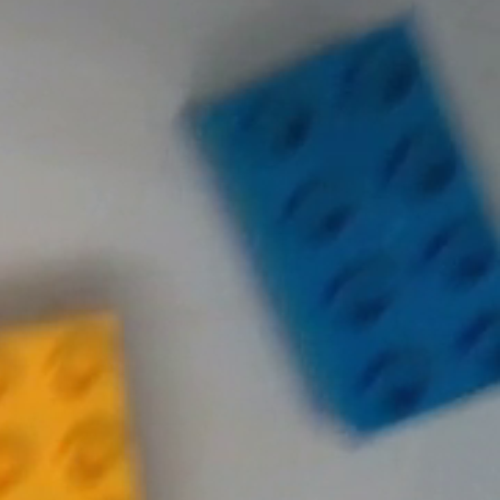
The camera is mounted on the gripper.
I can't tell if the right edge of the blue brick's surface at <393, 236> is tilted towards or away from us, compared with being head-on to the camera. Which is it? away from us
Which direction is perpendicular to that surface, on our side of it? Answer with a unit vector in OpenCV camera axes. (0.27, 0.11, -0.96)
